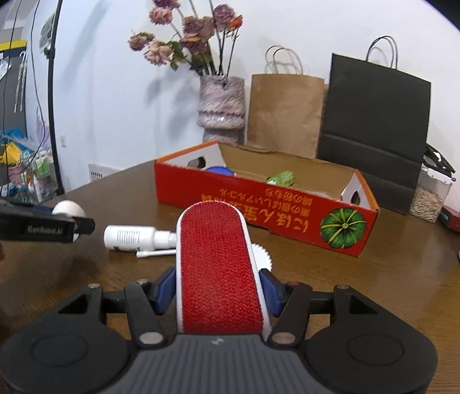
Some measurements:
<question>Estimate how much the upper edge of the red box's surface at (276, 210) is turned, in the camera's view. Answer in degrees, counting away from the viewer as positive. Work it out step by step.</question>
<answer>Normal (right, down, forward): [-0.39, 0.40, -0.83]
Result: -27</answer>
